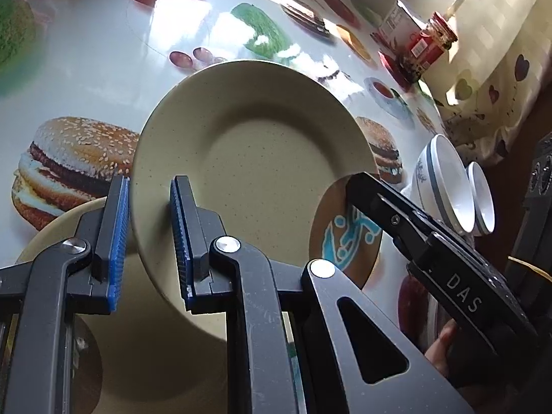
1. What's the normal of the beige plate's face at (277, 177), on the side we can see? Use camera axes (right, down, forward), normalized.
[0.55, -0.11, -0.83]
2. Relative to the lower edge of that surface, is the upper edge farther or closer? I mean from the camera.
Farther
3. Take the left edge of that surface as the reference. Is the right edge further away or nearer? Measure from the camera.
Further away
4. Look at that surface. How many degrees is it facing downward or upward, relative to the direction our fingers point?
39° upward
